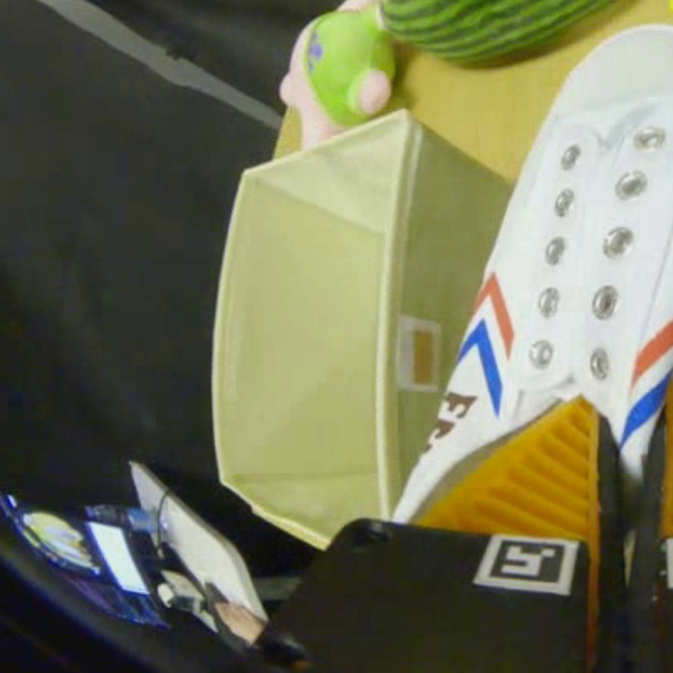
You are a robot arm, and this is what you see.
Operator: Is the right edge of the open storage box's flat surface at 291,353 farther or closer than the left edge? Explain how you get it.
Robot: Normal (right, down, forward): (0.48, 0.01, -0.88)
Result: Farther.
